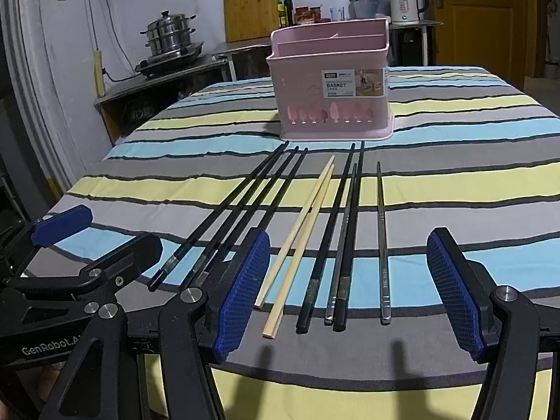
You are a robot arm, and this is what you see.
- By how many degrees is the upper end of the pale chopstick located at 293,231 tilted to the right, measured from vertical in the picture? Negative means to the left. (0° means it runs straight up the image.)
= 27
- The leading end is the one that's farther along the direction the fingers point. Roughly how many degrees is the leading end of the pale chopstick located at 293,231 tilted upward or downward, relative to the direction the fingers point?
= 17° up
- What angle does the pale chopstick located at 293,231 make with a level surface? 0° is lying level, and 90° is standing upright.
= 0°
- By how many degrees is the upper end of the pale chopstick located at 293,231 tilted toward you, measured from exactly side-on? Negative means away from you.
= -42
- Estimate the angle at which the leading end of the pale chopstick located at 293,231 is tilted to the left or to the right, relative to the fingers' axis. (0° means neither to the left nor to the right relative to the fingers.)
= 14° right
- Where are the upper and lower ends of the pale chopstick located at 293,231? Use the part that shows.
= 333,155 and 255,307
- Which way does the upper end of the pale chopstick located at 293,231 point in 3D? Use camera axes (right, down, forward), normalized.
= [0.40, -0.65, 0.65]
